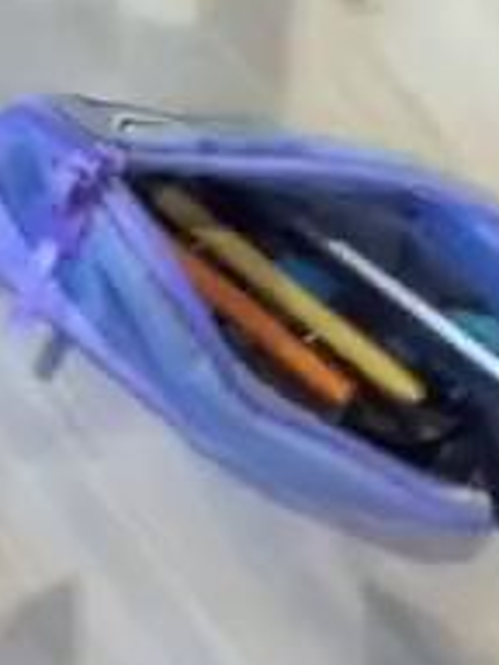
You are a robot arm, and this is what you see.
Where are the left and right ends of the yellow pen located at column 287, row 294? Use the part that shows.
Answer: column 155, row 190 and column 421, row 400
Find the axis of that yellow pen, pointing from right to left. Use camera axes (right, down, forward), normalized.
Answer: x=-0.77, y=-0.62, z=0.12
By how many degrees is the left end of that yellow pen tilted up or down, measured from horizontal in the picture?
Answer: 38 degrees up
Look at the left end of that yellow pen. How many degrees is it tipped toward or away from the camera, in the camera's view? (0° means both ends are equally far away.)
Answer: 7 degrees away
